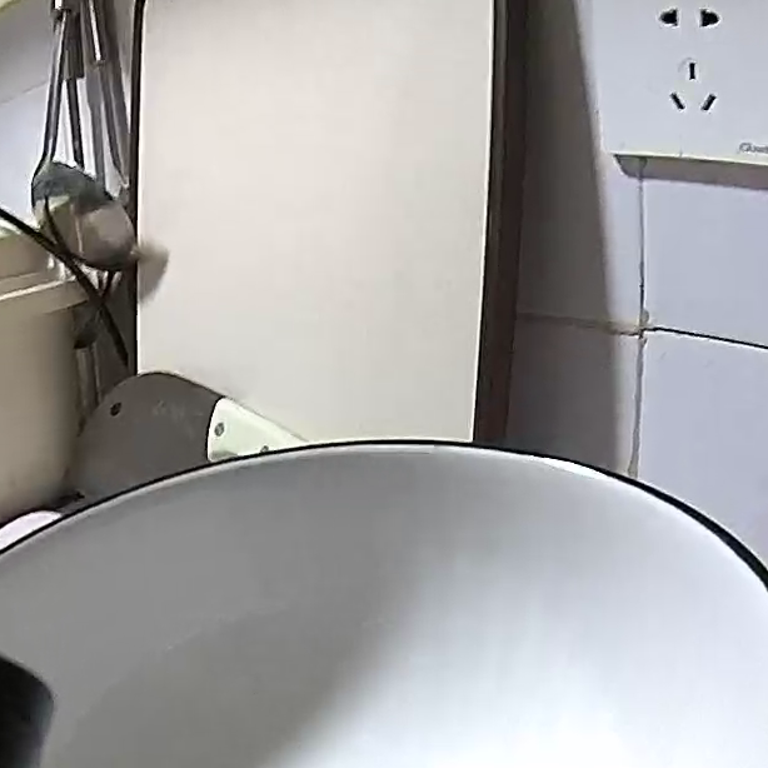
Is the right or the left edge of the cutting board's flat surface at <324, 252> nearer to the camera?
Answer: The right edge.
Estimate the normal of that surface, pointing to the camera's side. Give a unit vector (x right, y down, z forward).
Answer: (-0.68, 0.07, -0.73)
